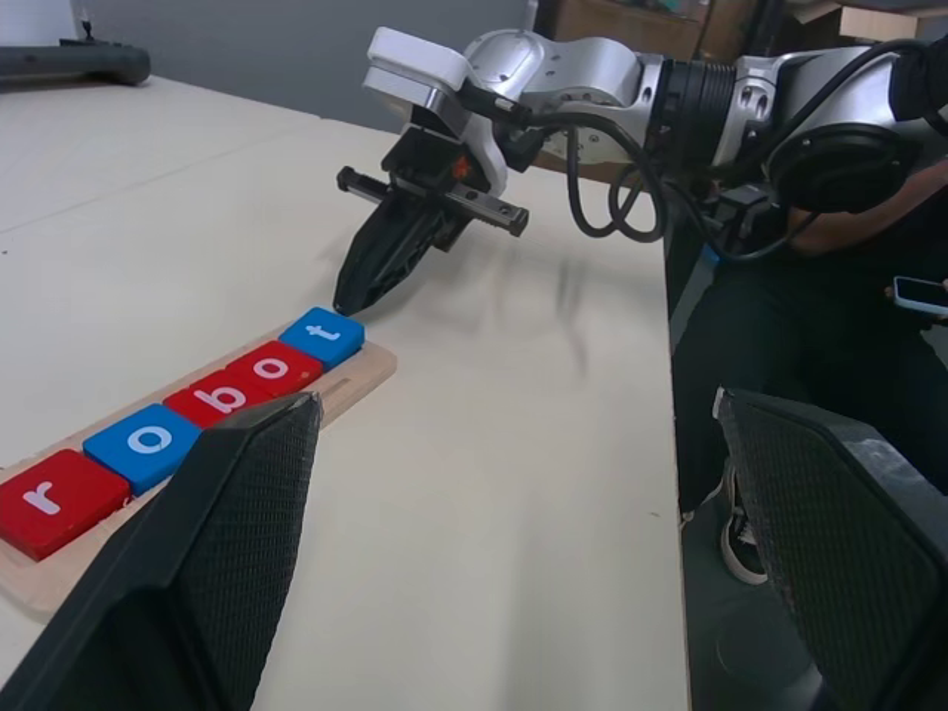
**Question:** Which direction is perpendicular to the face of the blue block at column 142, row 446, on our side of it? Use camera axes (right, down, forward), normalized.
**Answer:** x=0.17, y=-0.85, z=-0.49

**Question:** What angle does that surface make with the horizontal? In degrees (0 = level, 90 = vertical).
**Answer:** 3 degrees

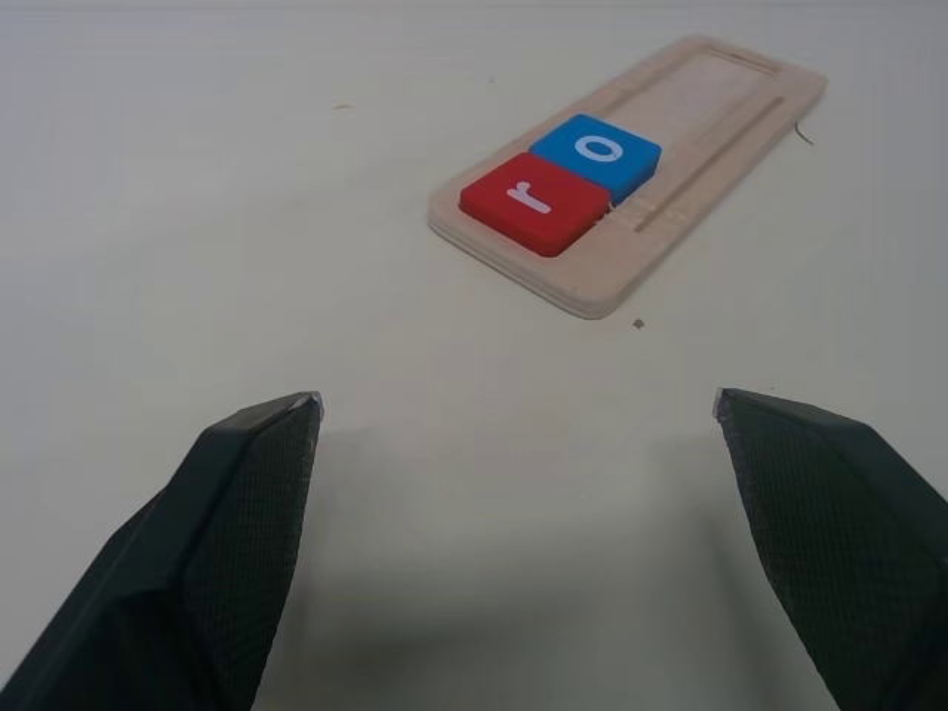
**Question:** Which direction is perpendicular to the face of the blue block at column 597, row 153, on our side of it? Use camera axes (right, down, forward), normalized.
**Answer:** x=0.06, y=-0.64, z=-0.77

